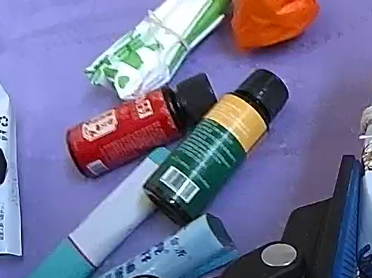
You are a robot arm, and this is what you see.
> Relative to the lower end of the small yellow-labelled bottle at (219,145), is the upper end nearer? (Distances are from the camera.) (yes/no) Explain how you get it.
Ends: upper (275,75); lower (166,215)
Axis, lower to upper (right, down, forward): x=0.62, y=-0.72, z=0.32
Result: no
